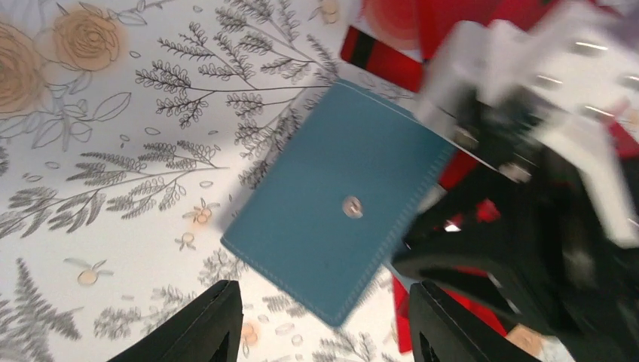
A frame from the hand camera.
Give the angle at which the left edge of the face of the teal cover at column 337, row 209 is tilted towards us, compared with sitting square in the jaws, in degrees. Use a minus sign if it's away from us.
-9
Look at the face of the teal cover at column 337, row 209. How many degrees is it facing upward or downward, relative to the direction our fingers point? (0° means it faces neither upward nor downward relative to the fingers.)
36° up.
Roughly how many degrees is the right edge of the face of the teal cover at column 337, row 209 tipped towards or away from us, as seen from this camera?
7° towards.
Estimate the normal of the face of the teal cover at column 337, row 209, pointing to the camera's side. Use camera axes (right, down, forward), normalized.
[-0.18, -0.18, -0.97]
